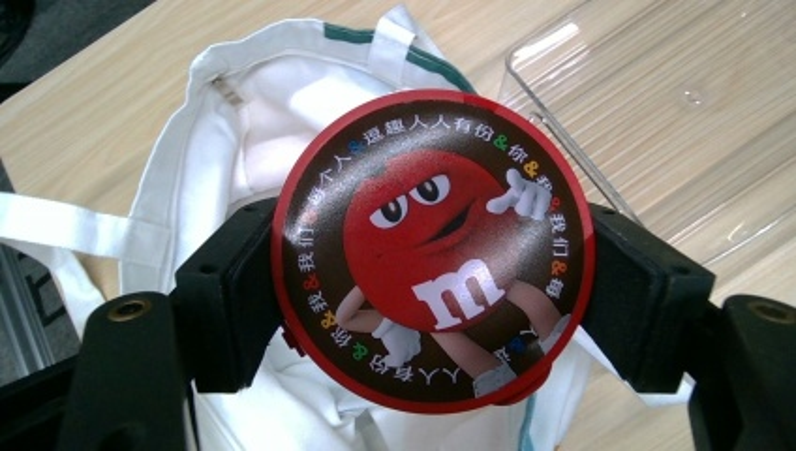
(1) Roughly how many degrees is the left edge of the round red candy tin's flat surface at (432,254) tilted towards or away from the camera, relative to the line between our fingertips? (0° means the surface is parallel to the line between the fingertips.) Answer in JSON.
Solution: {"direction": "away", "degrees": 1}
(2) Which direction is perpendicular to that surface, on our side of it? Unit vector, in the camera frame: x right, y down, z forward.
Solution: x=-0.02, y=-0.03, z=-1.00
